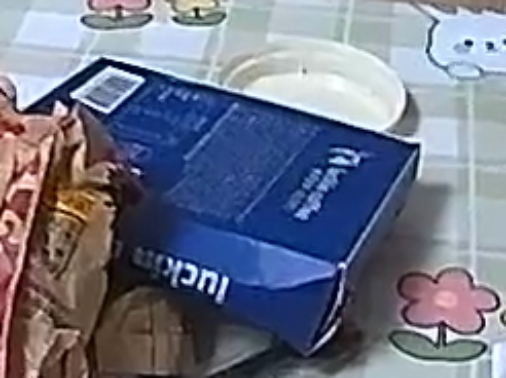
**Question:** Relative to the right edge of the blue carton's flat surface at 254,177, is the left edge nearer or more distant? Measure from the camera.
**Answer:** Nearer

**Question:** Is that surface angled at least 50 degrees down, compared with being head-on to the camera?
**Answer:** No

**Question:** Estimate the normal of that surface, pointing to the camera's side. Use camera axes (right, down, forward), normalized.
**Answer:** [0.08, -0.86, -0.50]

